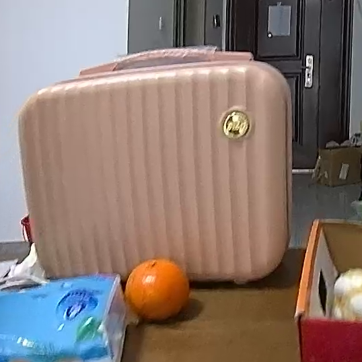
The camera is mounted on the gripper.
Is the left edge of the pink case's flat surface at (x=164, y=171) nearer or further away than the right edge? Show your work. Normal (right, down, forward): (-0.25, 0.20, -0.95)
Result: further away
